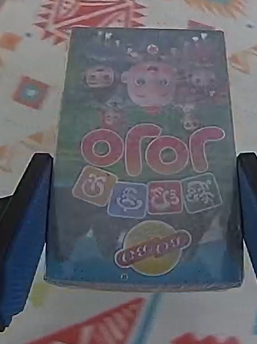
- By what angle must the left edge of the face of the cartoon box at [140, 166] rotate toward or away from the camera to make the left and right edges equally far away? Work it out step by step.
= Normal (right, down, forward): (0.02, -0.28, -0.96)
Result: turn it away from the camera by 3°
